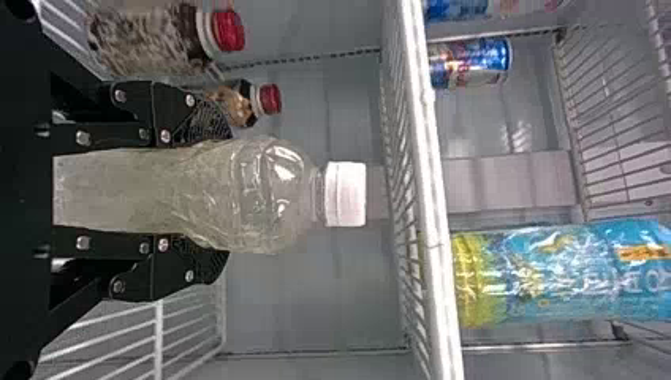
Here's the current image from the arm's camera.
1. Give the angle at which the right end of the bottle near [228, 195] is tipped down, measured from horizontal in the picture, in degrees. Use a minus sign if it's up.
2
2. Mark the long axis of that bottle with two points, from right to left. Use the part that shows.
[365, 199] and [53, 189]
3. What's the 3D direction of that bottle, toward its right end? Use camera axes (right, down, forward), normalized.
(0.99, 0.03, 0.13)
